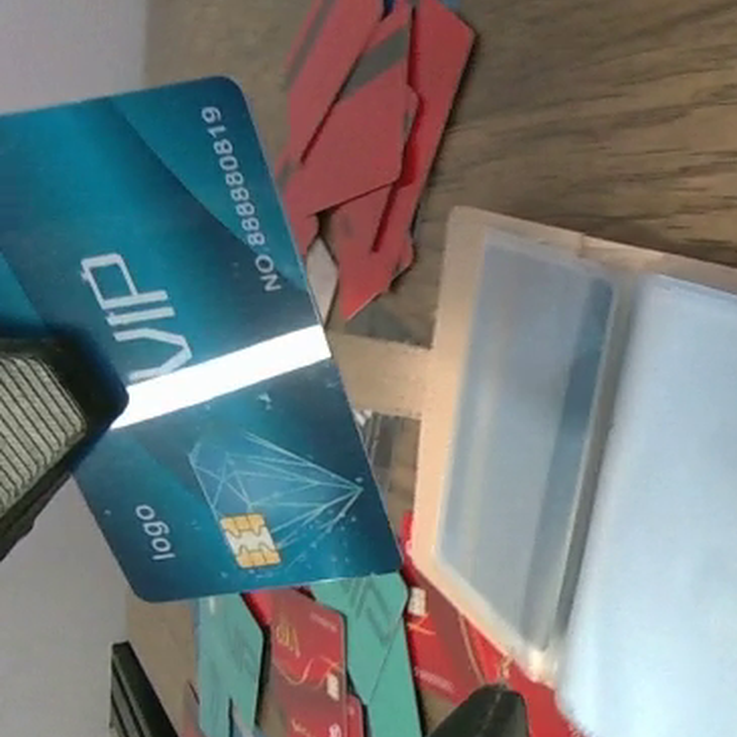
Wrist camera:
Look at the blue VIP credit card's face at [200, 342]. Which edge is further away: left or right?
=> Left.
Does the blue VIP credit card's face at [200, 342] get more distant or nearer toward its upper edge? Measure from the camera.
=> Nearer.
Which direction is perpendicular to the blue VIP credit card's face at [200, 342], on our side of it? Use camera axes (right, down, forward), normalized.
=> (-0.30, 0.34, -0.89)
